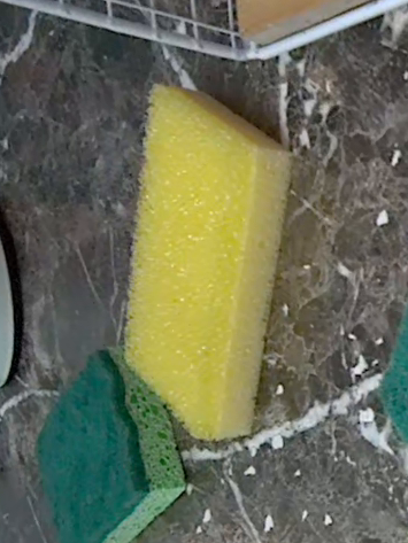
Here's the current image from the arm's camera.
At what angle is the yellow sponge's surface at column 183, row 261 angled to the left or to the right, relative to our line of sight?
64° left.

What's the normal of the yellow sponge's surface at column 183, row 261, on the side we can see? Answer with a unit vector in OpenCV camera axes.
(-0.89, 0.02, -0.46)

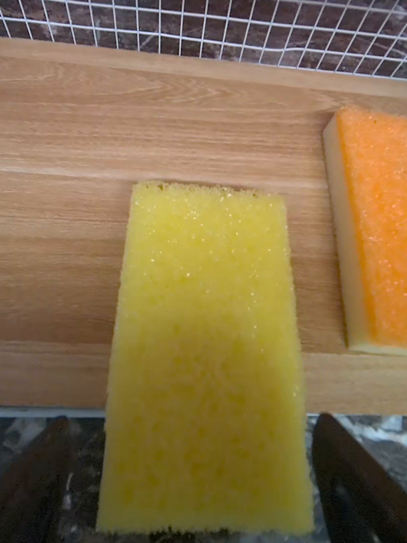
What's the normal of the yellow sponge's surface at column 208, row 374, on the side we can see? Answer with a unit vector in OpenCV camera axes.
(0.15, -0.32, -0.93)

